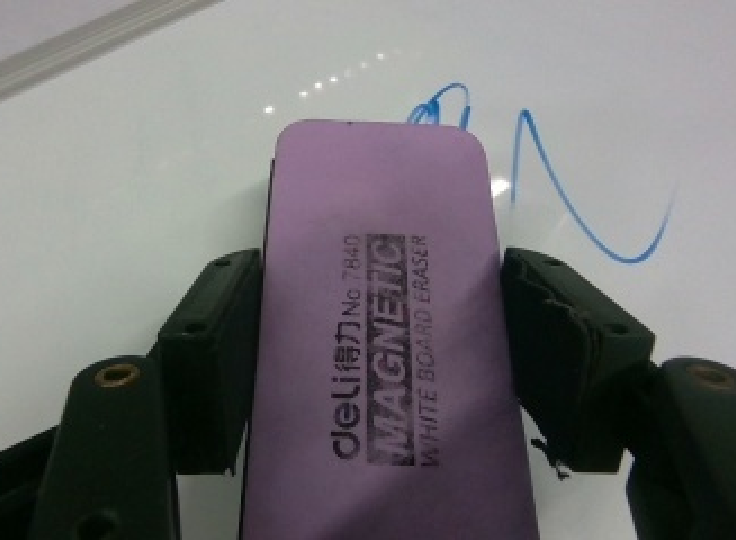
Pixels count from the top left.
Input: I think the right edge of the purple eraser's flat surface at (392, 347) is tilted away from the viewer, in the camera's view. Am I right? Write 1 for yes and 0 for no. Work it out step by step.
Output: Normal (right, down, forward): [0.10, -0.43, -0.90]
Result: 1
